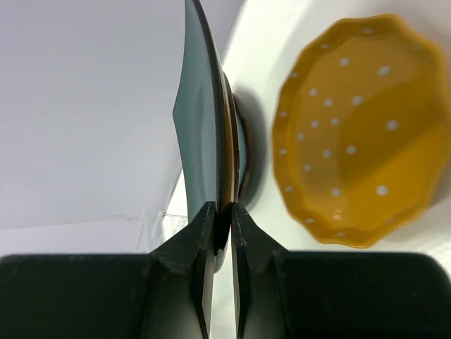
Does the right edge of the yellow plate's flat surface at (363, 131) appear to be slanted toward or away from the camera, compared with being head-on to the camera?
Toward.

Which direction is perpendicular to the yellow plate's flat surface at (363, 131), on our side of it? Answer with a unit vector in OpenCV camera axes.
[-0.92, -0.01, -0.40]

